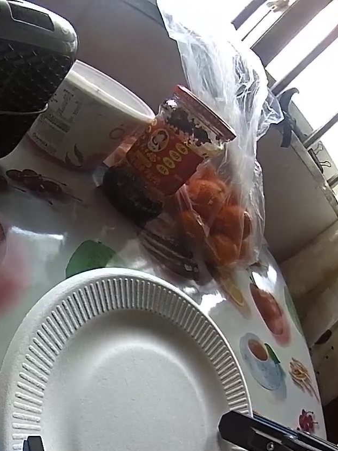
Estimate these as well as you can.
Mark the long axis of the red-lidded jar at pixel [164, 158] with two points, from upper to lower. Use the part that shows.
[209, 106] and [119, 211]
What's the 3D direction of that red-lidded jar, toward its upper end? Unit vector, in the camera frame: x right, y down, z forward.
(0.66, -0.64, -0.38)
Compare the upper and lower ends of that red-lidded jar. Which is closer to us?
upper
